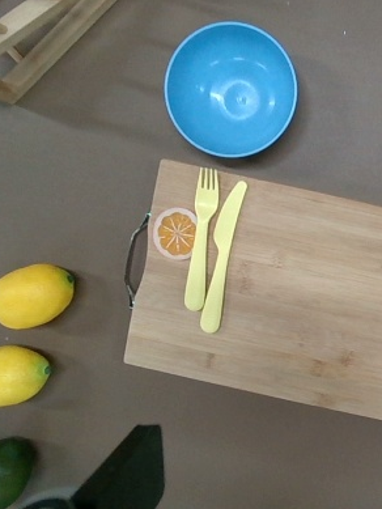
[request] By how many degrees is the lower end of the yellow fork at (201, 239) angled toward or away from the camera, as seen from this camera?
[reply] away by 7 deg
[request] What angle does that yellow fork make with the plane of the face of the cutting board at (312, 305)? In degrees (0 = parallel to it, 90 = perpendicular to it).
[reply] 0 deg
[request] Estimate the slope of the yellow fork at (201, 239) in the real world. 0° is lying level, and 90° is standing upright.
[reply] 0 deg
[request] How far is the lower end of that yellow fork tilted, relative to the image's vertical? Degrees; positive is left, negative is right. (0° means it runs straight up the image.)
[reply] 7
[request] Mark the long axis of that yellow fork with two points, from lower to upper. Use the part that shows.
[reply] (193, 310) and (209, 168)
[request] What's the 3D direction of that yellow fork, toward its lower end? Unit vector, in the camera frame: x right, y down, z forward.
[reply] x=-0.10, y=0.98, z=0.15
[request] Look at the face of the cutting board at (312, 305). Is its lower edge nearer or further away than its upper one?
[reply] further away
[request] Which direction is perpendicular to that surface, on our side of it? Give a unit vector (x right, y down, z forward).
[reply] x=-0.29, y=0.11, z=-0.95
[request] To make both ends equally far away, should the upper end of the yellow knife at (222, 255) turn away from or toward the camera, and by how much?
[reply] turn it away from the camera by 9 deg
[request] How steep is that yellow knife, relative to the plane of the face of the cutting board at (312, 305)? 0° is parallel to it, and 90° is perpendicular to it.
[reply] 0 deg
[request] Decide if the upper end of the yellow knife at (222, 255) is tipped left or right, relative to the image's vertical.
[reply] right
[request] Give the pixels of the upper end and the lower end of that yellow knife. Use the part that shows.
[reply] (234, 179) and (209, 333)
